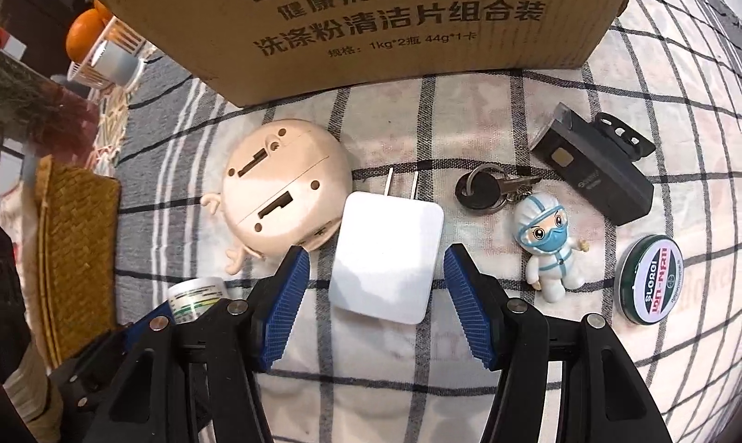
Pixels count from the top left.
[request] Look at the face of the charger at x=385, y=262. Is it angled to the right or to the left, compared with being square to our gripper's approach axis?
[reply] left
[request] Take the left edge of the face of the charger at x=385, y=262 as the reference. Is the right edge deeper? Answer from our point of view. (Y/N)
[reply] N
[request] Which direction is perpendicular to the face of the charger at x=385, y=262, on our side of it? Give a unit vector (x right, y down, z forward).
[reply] x=-0.23, y=-0.07, z=-0.97
